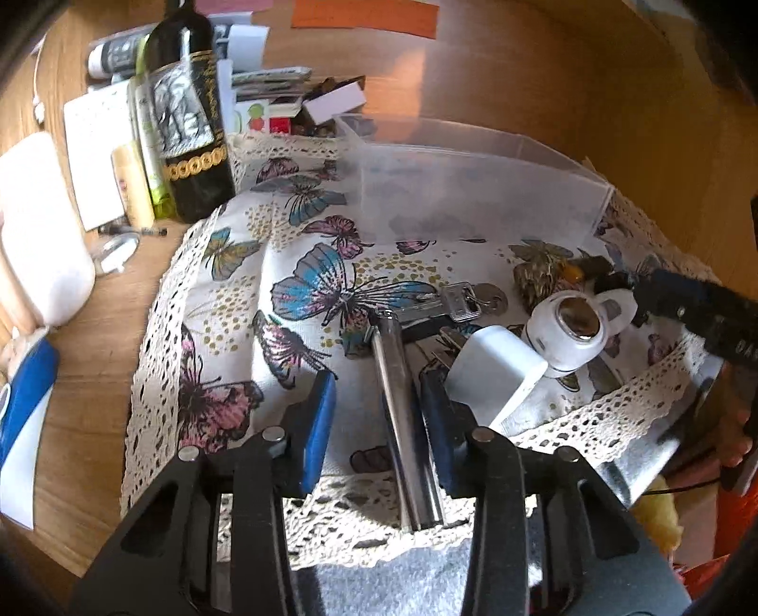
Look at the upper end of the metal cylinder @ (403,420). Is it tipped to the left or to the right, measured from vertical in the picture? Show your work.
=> Ends: upper (380,310); lower (425,529)
Result: left
